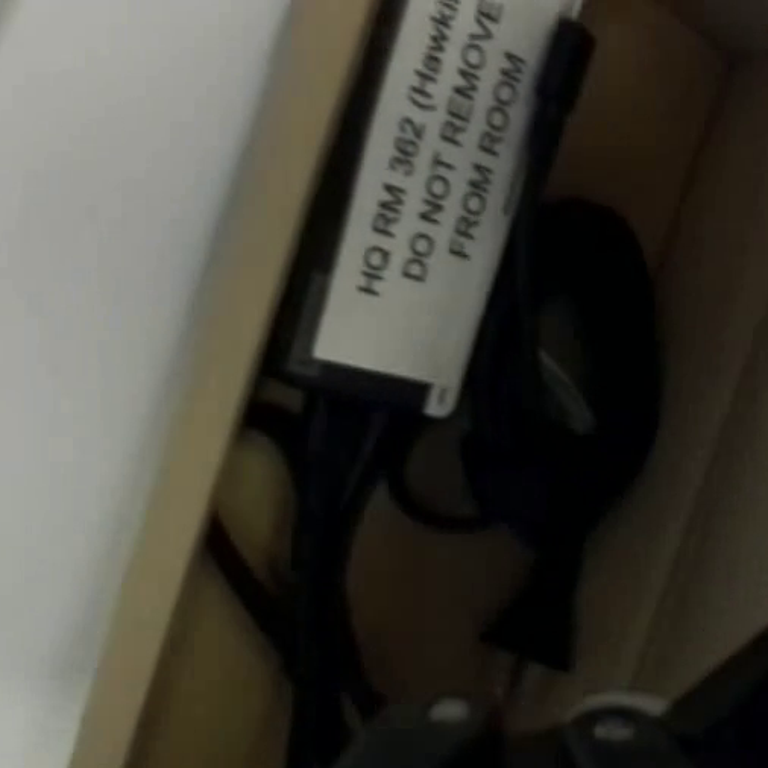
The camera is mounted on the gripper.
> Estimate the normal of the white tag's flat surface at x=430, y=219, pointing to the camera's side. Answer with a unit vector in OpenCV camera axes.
[0.40, 0.30, -0.87]
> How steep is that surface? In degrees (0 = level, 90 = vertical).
4°
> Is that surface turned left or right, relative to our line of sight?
Right
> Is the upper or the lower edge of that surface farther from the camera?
Lower
